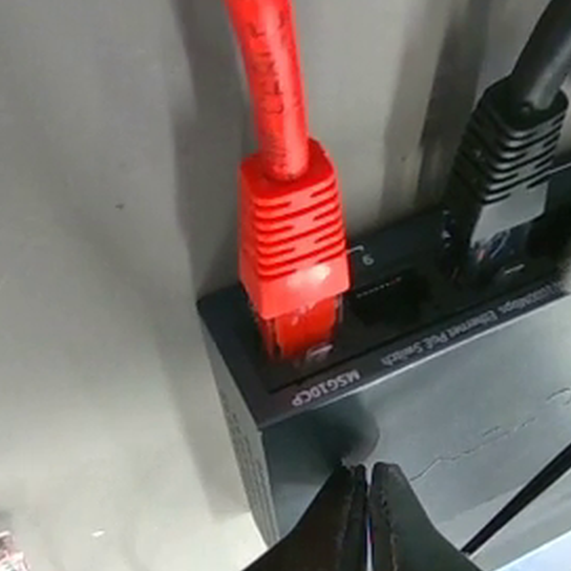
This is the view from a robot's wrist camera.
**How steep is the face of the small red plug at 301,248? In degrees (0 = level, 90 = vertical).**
12°

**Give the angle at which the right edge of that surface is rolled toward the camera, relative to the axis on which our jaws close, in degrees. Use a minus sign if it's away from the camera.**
-24

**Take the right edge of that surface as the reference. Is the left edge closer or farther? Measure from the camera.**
closer

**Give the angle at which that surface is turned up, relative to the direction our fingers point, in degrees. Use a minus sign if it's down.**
-1

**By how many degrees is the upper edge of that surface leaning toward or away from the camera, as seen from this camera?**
40° toward the camera

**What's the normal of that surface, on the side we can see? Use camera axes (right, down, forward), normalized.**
x=0.34, y=0.64, z=-0.69

